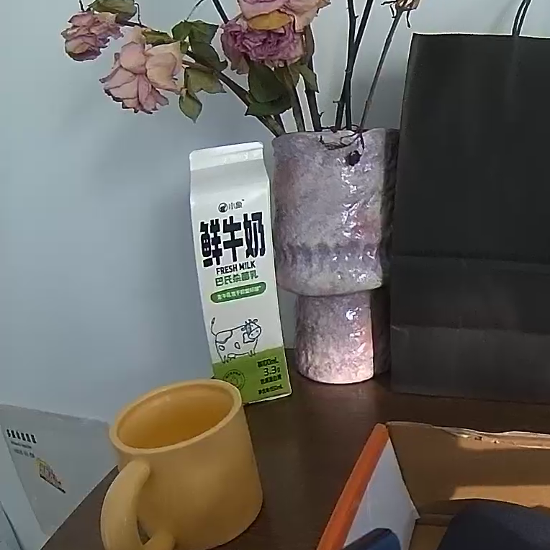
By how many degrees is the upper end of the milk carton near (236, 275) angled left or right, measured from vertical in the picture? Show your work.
Ends: upper (229, 144); lower (256, 405)
Result: Left by 6 deg

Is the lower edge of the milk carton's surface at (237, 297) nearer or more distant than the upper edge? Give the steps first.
Normal (right, down, forward): [0.17, 0.17, -0.97]
Result: More distant

